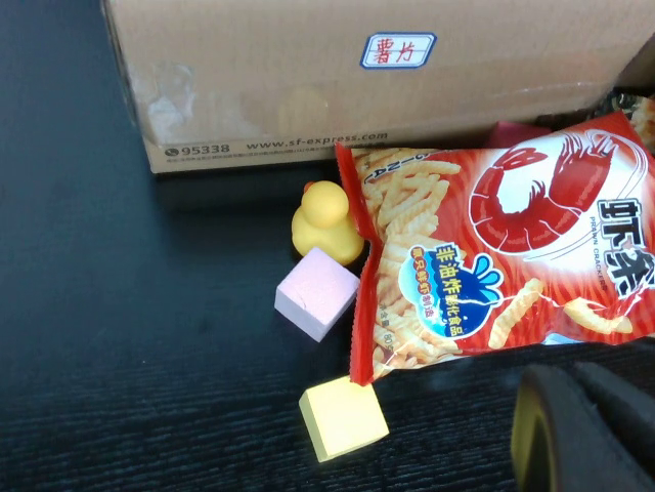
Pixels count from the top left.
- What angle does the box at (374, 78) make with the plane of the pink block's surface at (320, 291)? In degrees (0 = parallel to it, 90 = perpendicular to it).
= 1 deg
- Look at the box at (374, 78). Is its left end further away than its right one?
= No
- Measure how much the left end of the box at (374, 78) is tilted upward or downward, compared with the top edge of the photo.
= Down by 5 deg
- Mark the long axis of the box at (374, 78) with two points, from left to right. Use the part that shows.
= (119, 102) and (653, 51)
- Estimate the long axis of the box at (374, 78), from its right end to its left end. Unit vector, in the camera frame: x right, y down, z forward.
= x=-0.98, y=0.13, z=-0.13
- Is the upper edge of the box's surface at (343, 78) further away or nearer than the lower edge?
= Nearer
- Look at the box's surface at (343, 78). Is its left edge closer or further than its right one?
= Closer
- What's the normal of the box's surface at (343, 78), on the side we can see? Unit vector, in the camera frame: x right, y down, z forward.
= x=0.17, y=0.91, z=-0.39
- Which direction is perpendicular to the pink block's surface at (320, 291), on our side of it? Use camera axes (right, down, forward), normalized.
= x=0.07, y=-0.44, z=-0.89
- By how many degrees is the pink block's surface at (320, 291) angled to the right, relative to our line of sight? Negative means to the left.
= 4
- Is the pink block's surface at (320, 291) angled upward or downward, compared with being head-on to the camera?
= Up
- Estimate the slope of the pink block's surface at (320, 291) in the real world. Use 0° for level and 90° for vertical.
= 3 deg
